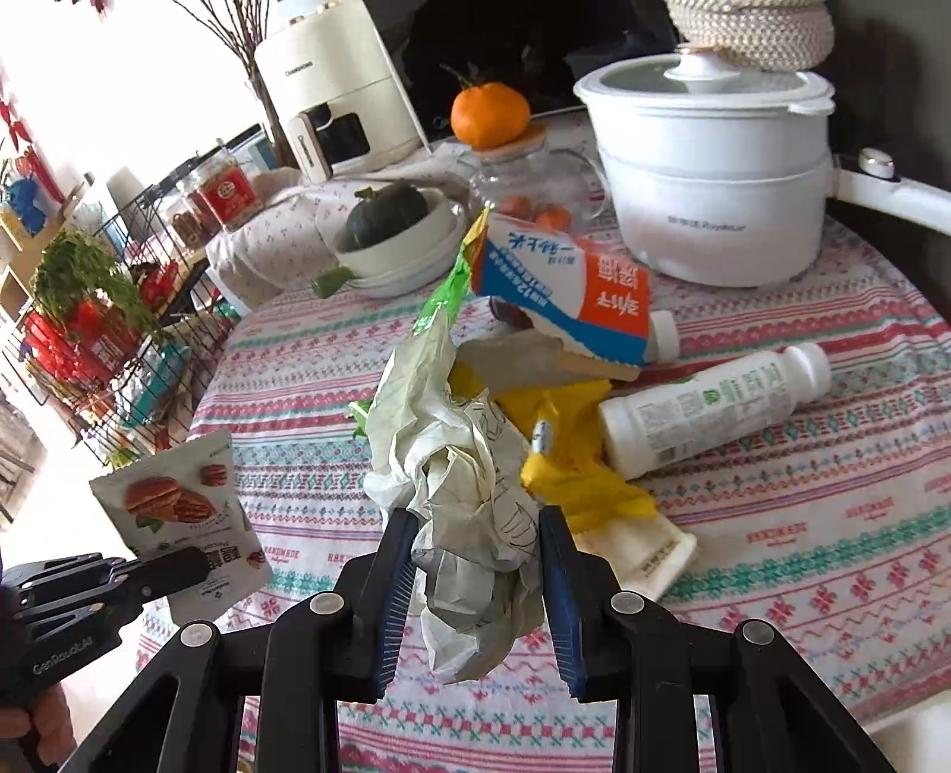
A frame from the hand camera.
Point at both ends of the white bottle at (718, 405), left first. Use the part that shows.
(604, 446) and (827, 359)
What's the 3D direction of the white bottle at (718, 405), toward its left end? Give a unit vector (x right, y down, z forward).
(-0.94, 0.32, 0.15)
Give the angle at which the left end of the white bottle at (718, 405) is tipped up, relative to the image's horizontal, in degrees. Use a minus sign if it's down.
-21
